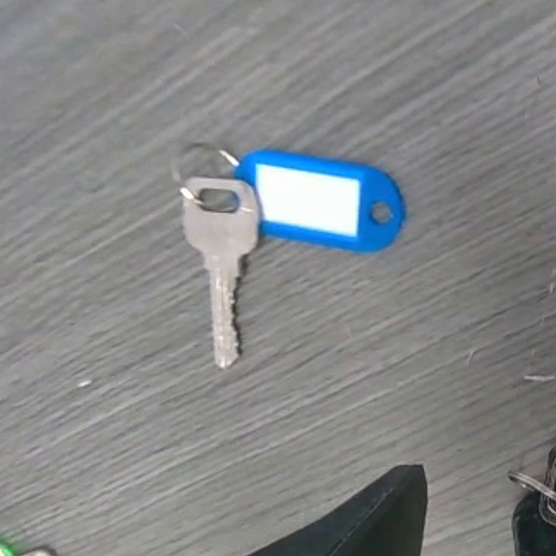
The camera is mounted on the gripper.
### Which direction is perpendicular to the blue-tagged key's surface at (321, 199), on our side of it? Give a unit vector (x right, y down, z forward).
[-0.52, 0.09, -0.85]

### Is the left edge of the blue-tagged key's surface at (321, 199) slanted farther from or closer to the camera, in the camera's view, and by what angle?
farther by 28°

